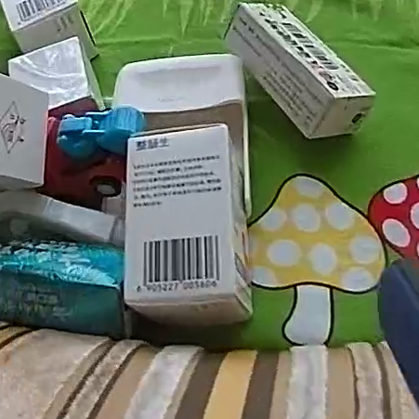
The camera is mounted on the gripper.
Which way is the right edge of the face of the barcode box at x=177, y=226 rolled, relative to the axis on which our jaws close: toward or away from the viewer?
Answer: Toward.
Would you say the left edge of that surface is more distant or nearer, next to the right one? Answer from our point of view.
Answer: More distant.
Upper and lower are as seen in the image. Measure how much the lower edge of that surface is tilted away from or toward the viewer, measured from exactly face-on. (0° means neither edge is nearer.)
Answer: 20 degrees toward.
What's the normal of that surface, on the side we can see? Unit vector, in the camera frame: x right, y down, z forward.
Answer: x=-0.20, y=-0.36, z=-0.91
